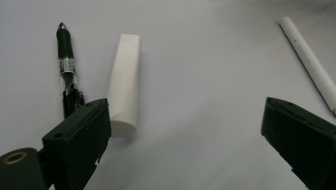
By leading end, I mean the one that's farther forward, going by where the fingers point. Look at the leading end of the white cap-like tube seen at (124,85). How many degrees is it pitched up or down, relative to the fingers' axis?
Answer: Up by 38 deg
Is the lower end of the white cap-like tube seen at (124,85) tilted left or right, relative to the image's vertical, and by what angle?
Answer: Left by 4 deg
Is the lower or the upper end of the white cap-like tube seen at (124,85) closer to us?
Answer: Lower
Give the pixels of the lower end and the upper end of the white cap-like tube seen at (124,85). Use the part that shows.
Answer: (120,136) and (128,33)
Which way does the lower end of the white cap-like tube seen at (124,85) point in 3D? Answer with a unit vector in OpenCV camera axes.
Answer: x=0.08, y=0.82, z=-0.57
